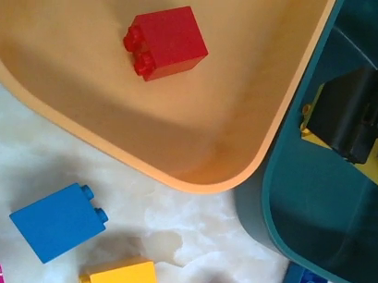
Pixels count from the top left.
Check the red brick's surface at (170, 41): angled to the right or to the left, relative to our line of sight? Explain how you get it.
Normal (right, down, forward): x=0.35, y=-0.16, z=-0.93
Result: Right.
